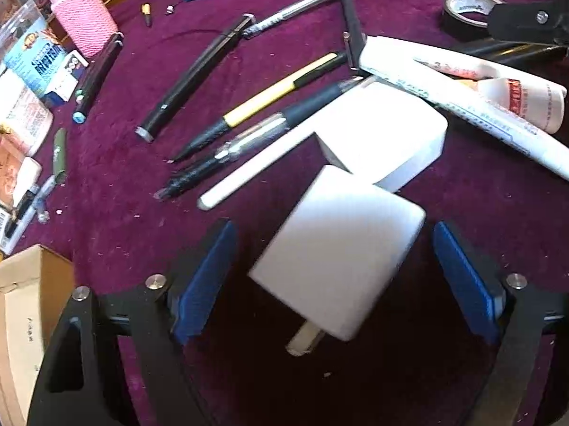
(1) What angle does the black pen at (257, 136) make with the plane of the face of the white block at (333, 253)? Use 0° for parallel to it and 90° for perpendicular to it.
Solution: 2°
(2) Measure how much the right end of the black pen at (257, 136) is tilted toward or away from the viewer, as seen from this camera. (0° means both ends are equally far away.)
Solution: toward by 5°
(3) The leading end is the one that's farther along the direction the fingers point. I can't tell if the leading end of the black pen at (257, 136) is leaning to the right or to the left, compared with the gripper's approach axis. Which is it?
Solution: right
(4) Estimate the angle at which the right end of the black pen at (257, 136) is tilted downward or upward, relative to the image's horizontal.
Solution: up by 31°
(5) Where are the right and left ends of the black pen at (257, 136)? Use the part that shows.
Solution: (362, 75) and (156, 200)
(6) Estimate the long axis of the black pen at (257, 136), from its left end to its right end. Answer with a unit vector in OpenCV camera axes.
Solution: x=0.85, y=-0.52, z=-0.13
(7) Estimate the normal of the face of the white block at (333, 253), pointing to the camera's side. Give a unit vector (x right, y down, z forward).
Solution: x=-0.30, y=-0.34, z=-0.89
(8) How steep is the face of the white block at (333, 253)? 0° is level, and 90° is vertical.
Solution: 2°
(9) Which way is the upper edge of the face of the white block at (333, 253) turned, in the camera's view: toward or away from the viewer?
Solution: away
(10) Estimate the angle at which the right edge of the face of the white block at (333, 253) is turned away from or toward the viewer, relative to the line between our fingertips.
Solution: toward by 9°
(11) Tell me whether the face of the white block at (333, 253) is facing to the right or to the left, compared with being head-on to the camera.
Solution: left
